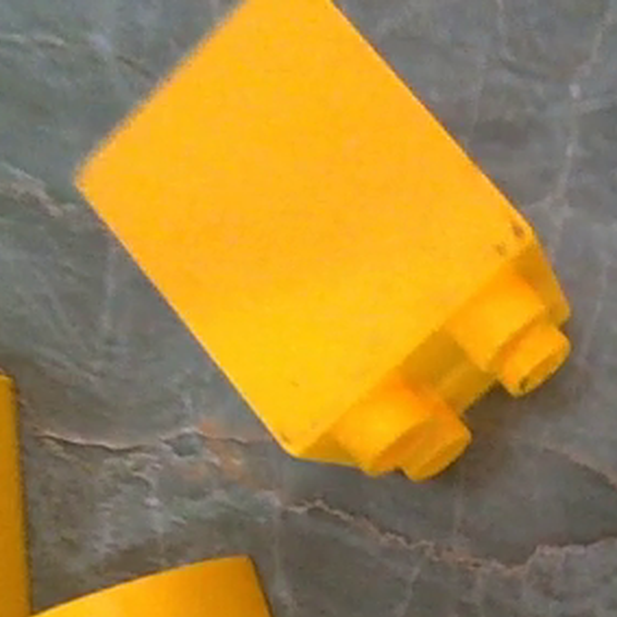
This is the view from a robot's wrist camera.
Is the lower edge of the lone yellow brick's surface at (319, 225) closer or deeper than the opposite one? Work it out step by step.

Normal (right, down, forward): x=-0.38, y=-0.22, z=-0.90
Result: Closer.

